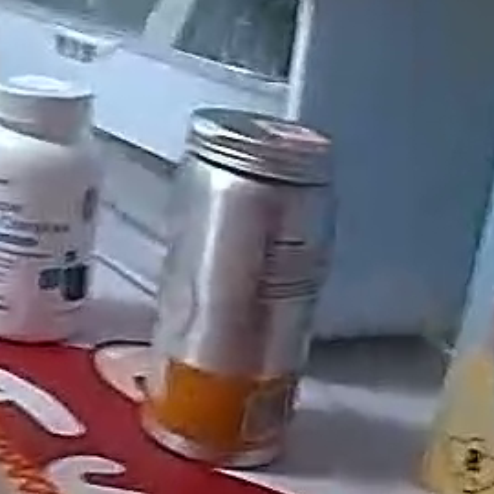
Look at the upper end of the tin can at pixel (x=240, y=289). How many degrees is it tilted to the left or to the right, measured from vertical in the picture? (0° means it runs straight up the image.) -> Right by 11 degrees.
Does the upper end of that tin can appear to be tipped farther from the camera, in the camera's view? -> No.
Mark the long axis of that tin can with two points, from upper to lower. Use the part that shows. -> (x=270, y=116) and (x=205, y=462)
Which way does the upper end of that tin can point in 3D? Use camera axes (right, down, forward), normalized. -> (0.20, -0.95, -0.22)
